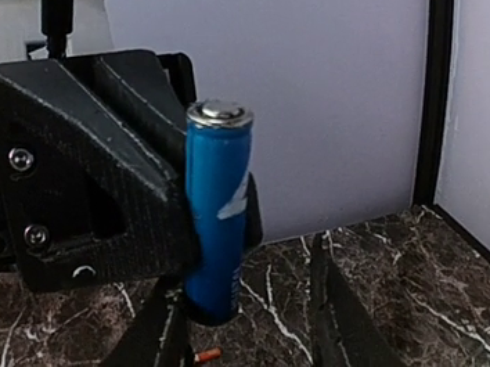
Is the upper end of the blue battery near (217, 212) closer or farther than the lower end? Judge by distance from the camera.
Closer.

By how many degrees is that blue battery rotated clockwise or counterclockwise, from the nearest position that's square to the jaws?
3 degrees clockwise.

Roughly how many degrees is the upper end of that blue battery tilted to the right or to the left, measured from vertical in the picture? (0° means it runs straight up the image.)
1 degree to the right.

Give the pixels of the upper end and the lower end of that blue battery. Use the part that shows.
(219, 100) and (217, 325)

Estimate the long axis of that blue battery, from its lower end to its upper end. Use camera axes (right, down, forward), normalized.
x=0.04, y=-0.86, z=-0.51

